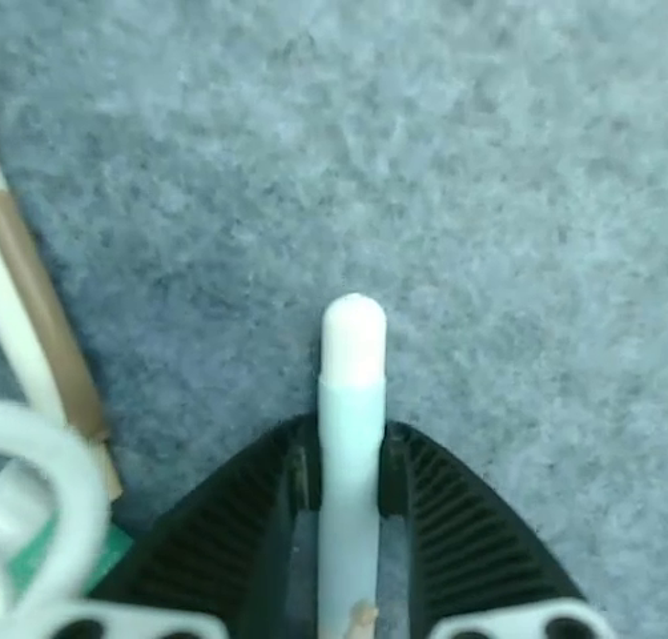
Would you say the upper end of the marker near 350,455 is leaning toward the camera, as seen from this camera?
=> Yes
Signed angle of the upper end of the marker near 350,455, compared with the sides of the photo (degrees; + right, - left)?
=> 2
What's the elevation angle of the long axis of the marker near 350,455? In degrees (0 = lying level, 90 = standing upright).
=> 2°
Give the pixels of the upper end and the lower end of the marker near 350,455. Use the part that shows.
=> 355,294 and 344,638
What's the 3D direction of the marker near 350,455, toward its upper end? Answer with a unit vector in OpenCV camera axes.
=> x=0.02, y=-0.95, z=-0.30
